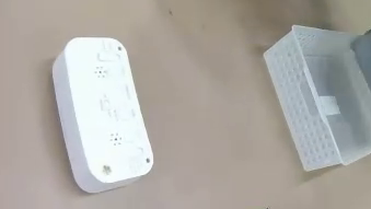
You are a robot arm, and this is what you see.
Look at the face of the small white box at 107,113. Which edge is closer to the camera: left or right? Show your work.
Normal (right, down, forward): [0.54, -0.36, -0.76]
Result: the left edge

